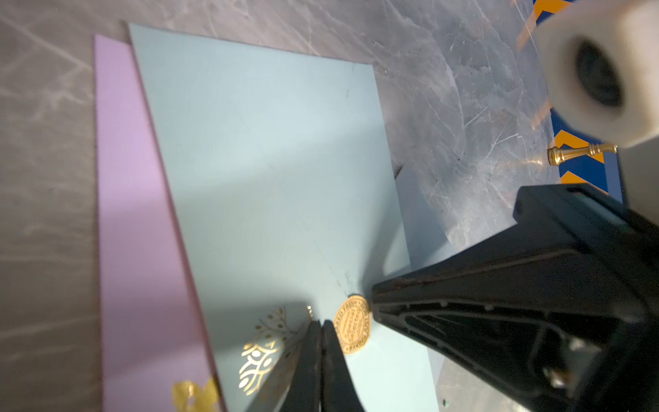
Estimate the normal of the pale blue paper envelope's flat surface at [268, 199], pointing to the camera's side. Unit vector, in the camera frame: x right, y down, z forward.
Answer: [0.61, -0.04, -0.79]
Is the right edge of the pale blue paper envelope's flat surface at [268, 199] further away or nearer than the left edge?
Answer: further away
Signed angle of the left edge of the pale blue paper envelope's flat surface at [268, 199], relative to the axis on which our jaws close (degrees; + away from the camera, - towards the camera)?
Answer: -36
